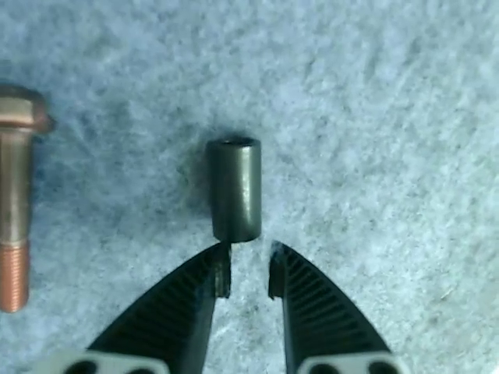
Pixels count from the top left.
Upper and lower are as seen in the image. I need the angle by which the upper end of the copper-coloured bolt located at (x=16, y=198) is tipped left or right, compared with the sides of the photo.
2 degrees right
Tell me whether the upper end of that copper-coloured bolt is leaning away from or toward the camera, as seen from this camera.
Toward the camera
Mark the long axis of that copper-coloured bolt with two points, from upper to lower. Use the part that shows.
(x=21, y=86) and (x=12, y=312)
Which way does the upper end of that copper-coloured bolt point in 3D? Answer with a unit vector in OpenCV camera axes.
[0.29, -0.88, -0.38]
